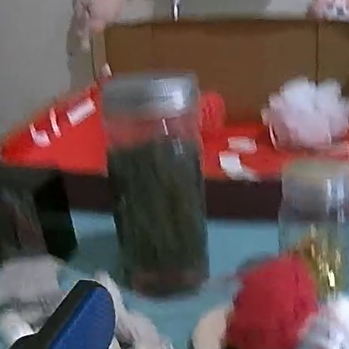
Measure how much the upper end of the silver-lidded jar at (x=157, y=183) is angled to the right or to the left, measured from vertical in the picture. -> 4 degrees left.
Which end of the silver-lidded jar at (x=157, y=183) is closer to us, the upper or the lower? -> Upper.
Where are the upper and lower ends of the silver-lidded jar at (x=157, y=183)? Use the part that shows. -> (x=153, y=71) and (x=167, y=295)
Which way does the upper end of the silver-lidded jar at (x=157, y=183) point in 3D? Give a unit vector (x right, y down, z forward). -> x=-0.04, y=-0.94, z=-0.34
